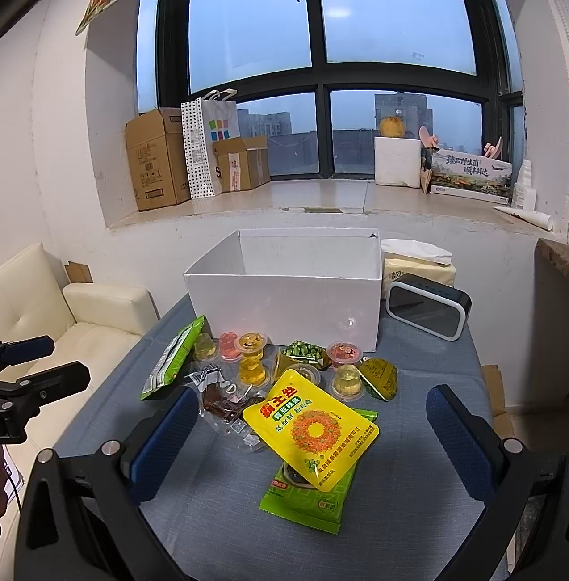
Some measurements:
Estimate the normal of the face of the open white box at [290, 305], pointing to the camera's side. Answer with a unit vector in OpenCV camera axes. x=-0.26, y=0.51, z=-0.82
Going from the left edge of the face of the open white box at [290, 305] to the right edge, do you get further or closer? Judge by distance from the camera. Closer.
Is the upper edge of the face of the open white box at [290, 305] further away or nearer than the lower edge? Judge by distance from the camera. Nearer.
